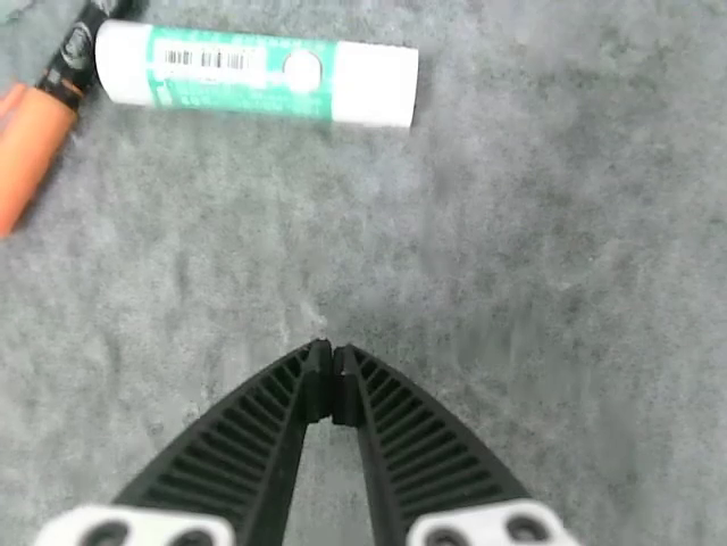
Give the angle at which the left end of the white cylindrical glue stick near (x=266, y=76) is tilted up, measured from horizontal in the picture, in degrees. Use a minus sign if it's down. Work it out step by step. Ends: left (x=95, y=60); right (x=416, y=90)
Result: 5
